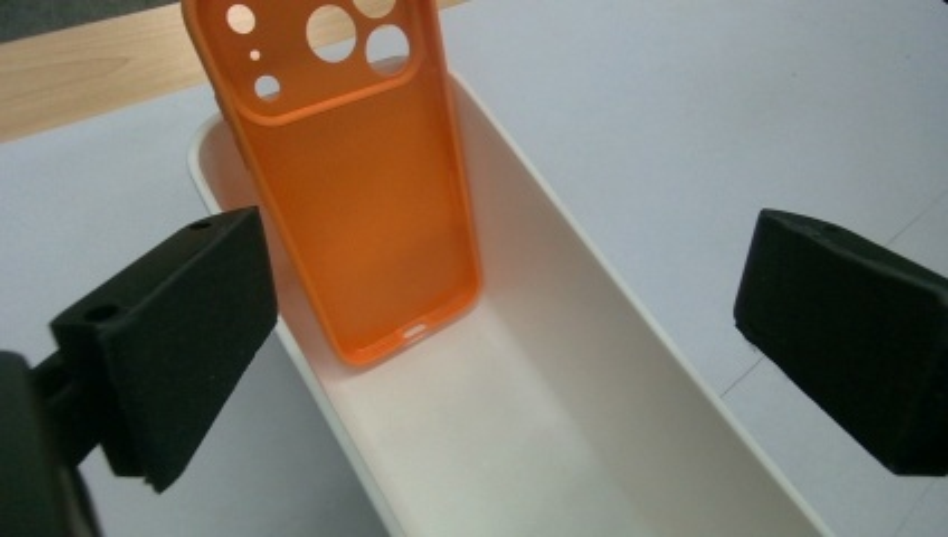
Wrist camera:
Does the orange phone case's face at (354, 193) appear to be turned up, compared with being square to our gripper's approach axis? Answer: nope
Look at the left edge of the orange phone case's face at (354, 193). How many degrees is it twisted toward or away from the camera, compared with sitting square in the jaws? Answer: 31 degrees toward
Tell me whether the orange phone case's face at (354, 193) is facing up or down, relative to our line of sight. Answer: down
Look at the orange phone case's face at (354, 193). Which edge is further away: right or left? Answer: right
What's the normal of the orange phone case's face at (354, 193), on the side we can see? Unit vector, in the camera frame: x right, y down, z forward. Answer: x=0.51, y=0.45, z=-0.73
